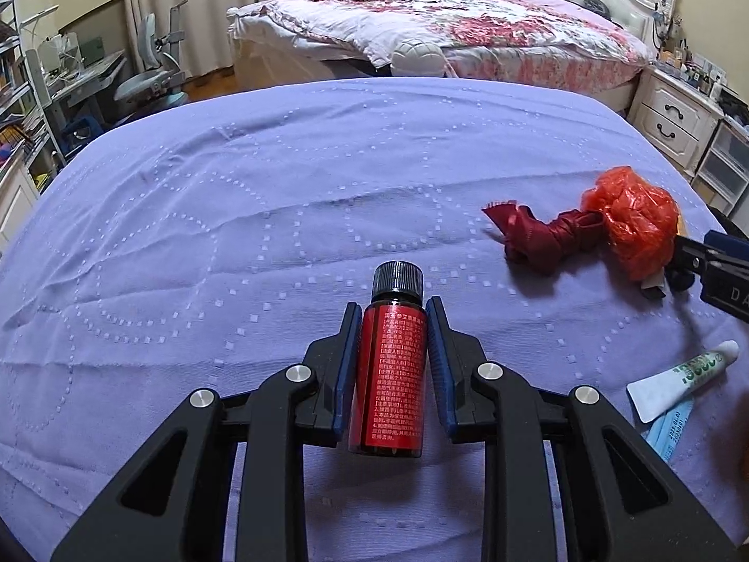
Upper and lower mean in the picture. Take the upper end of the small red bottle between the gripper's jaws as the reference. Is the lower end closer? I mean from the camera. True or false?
True.
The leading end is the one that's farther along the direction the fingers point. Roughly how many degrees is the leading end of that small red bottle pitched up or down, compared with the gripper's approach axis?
36° up.
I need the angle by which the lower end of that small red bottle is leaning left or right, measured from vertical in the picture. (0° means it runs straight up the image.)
5° left.
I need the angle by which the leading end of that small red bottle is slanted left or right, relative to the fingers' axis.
6° right.
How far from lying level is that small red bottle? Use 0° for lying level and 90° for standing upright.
5°.
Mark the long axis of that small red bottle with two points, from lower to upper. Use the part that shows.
(383, 456) and (401, 261)
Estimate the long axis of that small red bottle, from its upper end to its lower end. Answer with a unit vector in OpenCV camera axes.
[-0.12, 0.86, -0.49]
